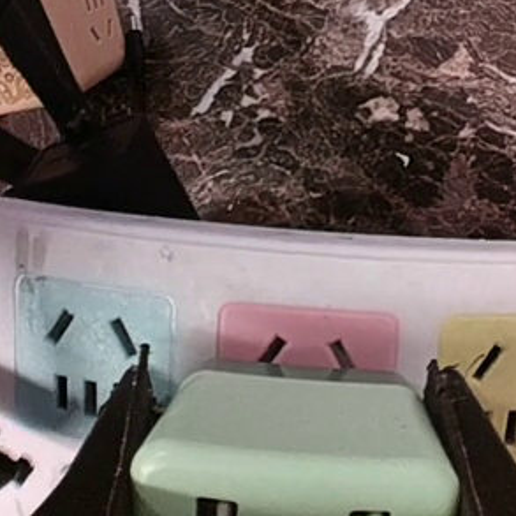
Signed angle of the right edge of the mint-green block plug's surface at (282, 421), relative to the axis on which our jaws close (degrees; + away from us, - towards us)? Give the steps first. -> Normal (right, down, forward): [0.06, -0.97, -0.22]
Line between the fingertips: [1.00, 0.01, -0.09]
Result: 4
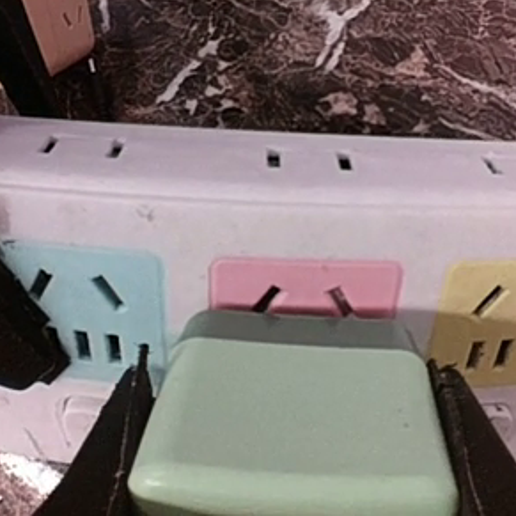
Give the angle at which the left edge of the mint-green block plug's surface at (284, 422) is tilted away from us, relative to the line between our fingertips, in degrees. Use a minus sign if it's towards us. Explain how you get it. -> Normal (right, down, forward): [0.03, -0.88, -0.47]
Line between the fingertips: [1.00, 0.01, -0.09]
Result: -4
